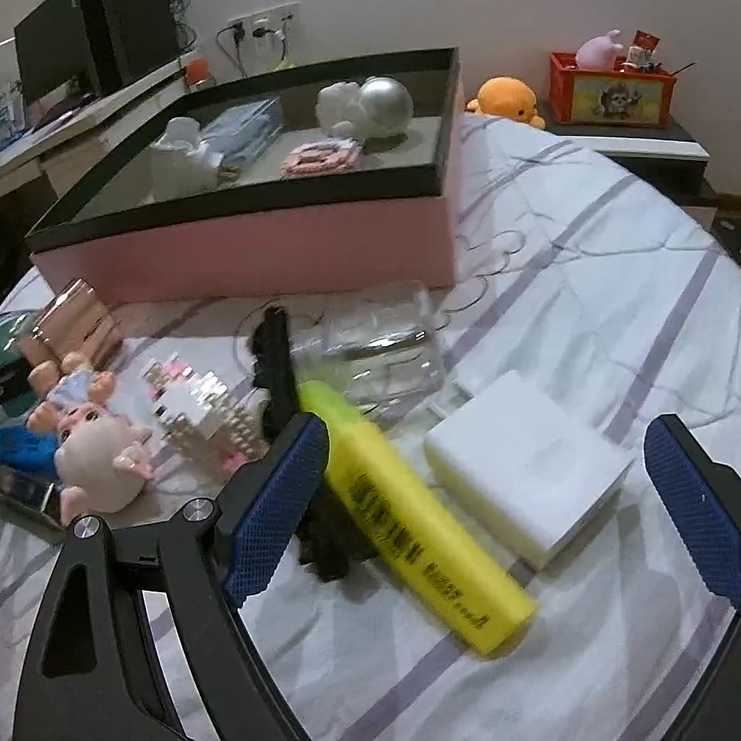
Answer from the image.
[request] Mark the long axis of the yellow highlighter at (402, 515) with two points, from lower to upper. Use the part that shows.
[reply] (509, 638) and (308, 379)
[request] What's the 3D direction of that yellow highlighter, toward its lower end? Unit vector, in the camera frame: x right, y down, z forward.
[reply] (0.50, 0.63, -0.59)
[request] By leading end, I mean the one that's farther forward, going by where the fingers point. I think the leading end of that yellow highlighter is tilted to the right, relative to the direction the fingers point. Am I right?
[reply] No
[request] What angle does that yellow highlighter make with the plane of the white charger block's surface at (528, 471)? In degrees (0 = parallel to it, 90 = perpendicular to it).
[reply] 3 deg
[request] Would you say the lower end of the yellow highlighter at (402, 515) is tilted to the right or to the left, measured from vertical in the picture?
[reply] To the right
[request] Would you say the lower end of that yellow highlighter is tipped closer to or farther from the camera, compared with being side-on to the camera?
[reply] Closer to the camera
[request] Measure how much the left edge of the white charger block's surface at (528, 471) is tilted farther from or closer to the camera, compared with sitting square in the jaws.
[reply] 2 deg farther from the camera
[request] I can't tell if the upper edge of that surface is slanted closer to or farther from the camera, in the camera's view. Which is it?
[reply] Farther from the camera
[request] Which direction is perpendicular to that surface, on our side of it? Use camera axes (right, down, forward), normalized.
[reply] (-0.22, -0.62, -0.75)
